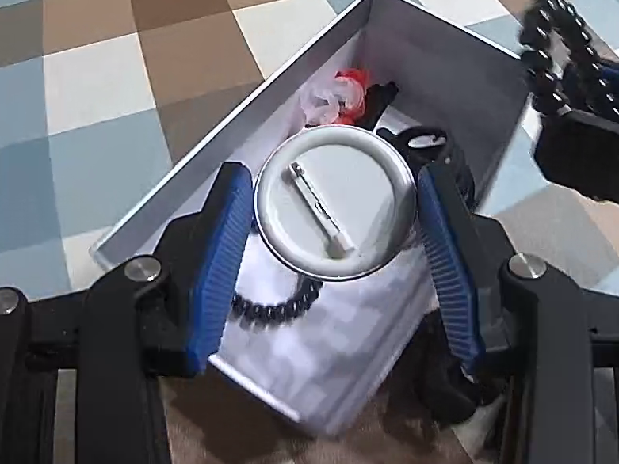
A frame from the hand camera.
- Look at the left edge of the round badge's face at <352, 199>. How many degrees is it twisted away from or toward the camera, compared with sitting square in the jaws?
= away by 3 degrees
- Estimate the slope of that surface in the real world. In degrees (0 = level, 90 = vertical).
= 15 degrees
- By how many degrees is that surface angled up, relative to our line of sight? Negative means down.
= 15
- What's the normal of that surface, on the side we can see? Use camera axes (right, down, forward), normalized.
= x=-0.09, y=-0.20, z=-0.98
